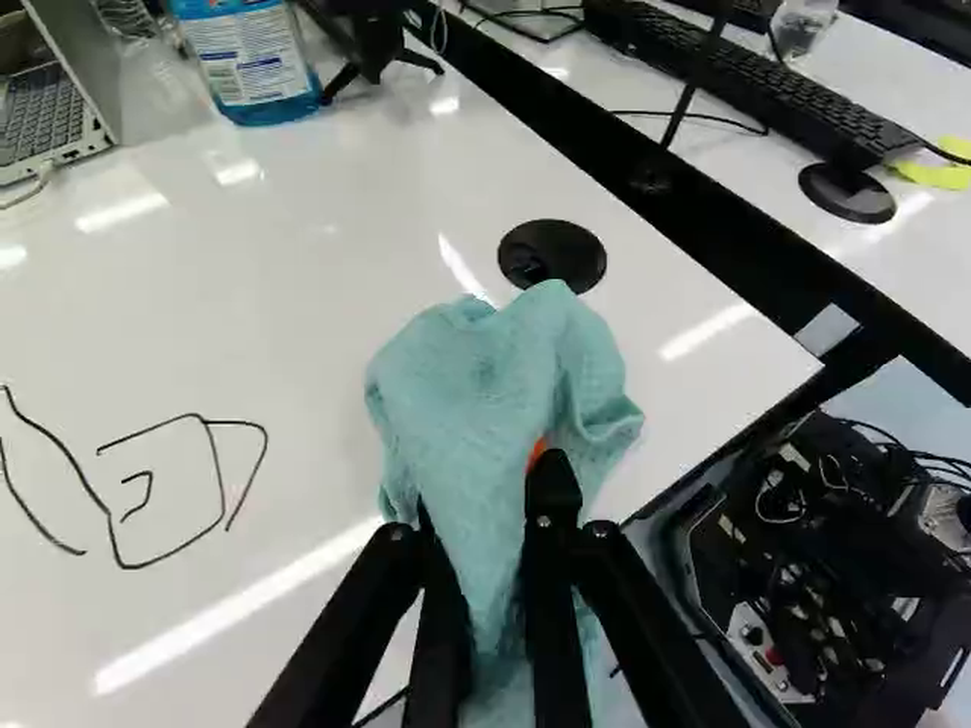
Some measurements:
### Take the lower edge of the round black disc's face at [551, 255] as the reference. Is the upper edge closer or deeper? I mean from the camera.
Deeper.

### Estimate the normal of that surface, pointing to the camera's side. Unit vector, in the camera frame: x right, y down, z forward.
[-0.03, -0.51, -0.86]

